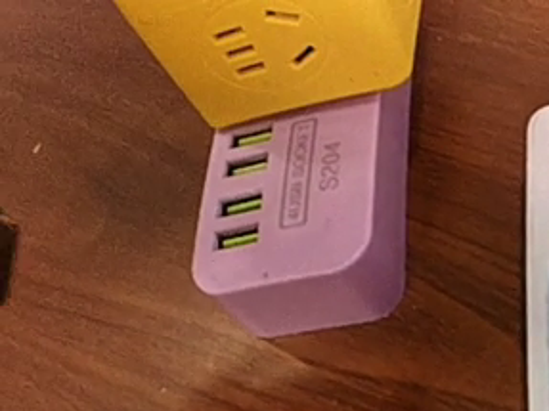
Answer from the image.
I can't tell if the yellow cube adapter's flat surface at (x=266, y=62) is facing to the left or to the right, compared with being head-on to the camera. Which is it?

Left.

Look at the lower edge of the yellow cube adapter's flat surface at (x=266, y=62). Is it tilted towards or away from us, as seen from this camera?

Away.

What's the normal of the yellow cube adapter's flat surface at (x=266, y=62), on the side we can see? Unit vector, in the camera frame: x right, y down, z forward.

(-0.09, 0.83, -0.55)

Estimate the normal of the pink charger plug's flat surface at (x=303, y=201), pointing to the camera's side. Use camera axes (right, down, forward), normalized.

(-0.43, -0.49, -0.76)

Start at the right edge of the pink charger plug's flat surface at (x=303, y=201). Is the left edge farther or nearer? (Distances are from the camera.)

Farther.

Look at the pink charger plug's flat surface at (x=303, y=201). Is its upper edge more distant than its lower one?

Yep.

